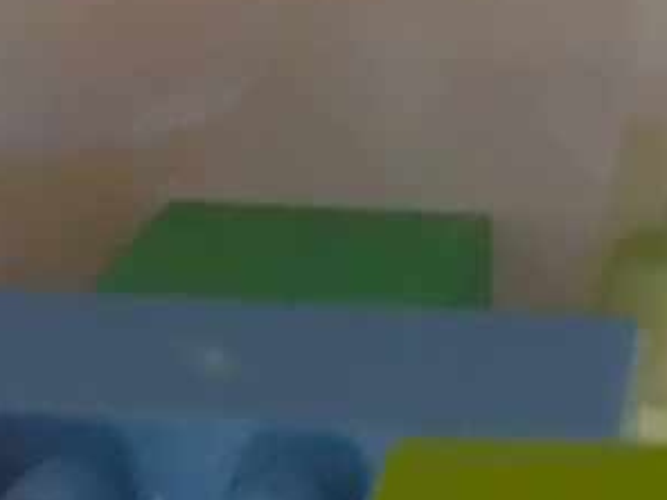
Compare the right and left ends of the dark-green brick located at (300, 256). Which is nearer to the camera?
Right.
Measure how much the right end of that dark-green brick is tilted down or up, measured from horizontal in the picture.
3 deg down.
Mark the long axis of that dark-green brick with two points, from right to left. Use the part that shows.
(495, 265) and (96, 245)
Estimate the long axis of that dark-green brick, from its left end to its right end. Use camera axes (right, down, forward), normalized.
(0.95, 0.06, -0.30)
